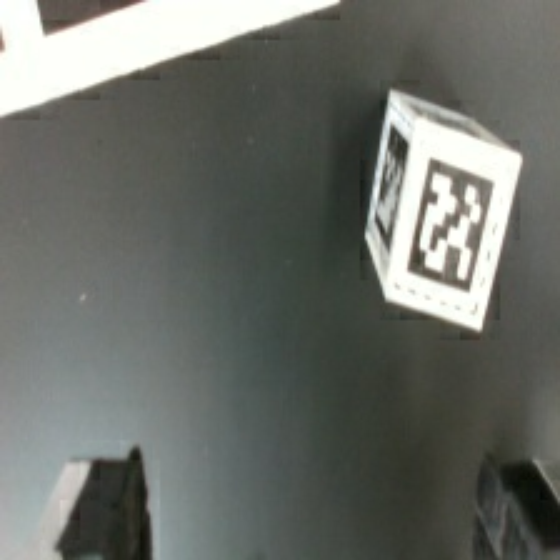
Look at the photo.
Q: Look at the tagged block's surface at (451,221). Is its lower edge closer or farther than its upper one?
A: farther
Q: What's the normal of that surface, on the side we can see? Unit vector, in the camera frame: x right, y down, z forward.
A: (0.00, 0.36, -0.93)
